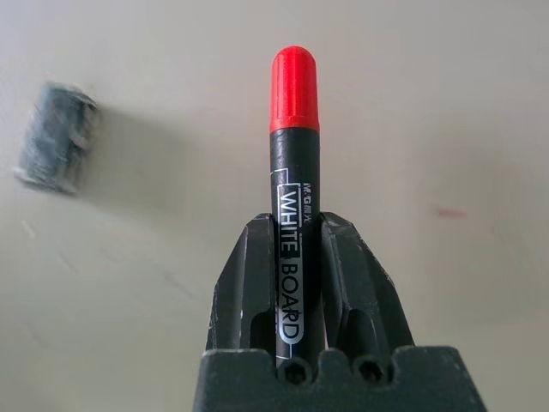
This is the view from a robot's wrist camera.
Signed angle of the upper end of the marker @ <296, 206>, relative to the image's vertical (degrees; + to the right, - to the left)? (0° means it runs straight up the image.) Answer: -2
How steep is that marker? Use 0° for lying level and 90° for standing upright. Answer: 0°
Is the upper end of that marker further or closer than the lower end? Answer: further
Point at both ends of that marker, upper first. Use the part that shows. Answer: <290, 46> and <302, 367>
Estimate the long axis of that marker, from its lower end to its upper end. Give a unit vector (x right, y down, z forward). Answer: x=-0.03, y=-0.99, z=0.13
